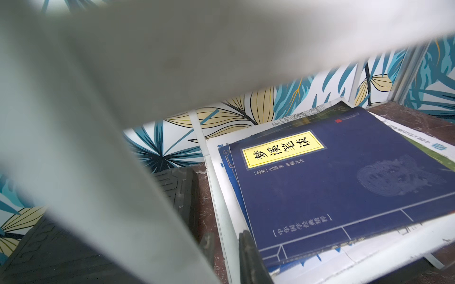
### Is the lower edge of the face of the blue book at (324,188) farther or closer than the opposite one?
Closer.

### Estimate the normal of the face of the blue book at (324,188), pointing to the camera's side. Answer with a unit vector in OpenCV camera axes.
x=-0.14, y=-0.78, z=-0.61

